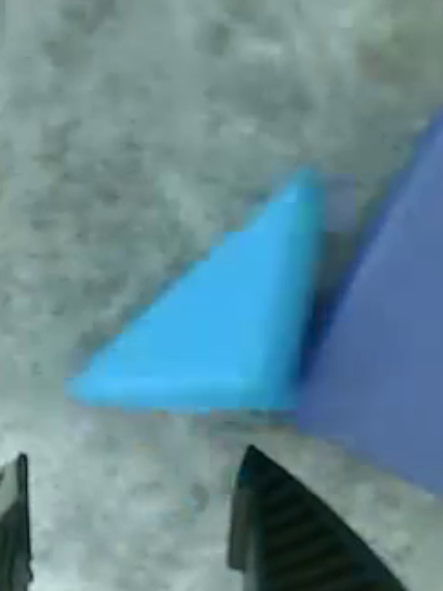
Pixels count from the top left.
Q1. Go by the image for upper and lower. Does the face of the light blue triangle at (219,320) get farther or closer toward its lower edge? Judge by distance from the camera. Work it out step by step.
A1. Normal (right, down, forward): [-0.27, -0.33, -0.90]
Result: closer

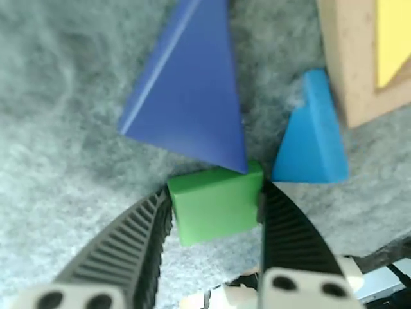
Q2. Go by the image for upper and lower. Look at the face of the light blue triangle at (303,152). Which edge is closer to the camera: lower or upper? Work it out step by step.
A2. Normal (right, down, forward): [-0.89, 0.27, -0.35]
Result: the upper edge

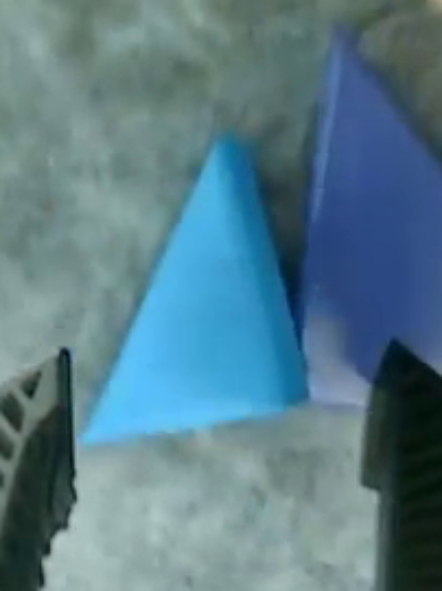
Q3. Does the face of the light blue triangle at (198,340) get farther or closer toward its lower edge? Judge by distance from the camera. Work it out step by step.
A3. Normal (right, down, forward): [-0.30, 0.20, -0.93]
Result: farther

